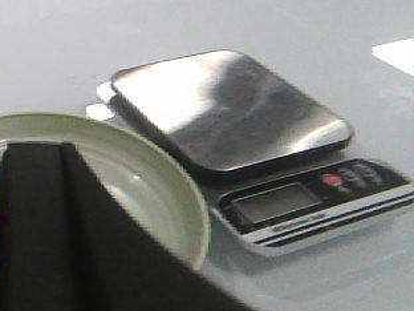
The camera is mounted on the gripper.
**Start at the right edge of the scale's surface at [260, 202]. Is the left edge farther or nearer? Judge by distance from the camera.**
nearer

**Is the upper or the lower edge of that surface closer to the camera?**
lower

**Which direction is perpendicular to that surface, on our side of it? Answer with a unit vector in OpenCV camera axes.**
x=0.20, y=-0.74, z=-0.64

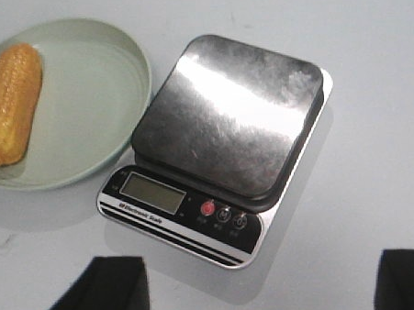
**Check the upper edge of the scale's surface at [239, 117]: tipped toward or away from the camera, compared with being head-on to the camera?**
away

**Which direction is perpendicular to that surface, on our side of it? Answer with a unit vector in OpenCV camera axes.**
x=-0.17, y=-0.48, z=-0.86

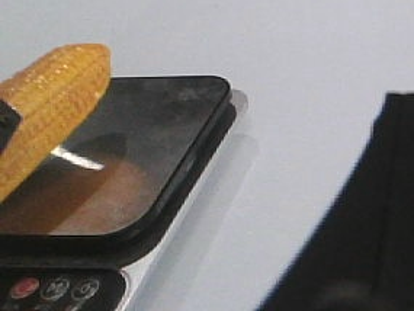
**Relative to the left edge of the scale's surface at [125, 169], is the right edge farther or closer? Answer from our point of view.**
closer

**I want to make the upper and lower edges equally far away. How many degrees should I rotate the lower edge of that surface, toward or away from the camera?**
turn it 56 deg away from the camera

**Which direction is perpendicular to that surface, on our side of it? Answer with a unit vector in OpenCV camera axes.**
x=-0.22, y=-0.80, z=-0.56

